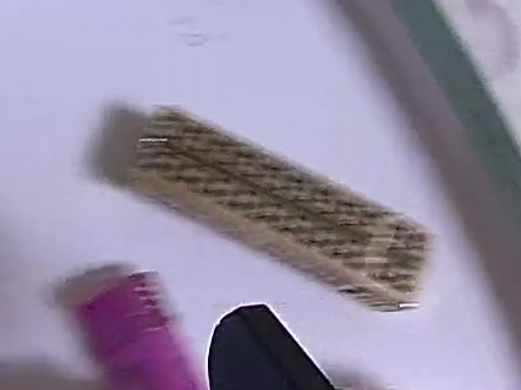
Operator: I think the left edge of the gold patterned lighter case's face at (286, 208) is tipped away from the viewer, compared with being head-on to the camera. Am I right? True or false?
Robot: false
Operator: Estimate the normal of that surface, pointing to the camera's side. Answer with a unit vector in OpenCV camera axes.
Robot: (0.25, -0.14, -0.96)
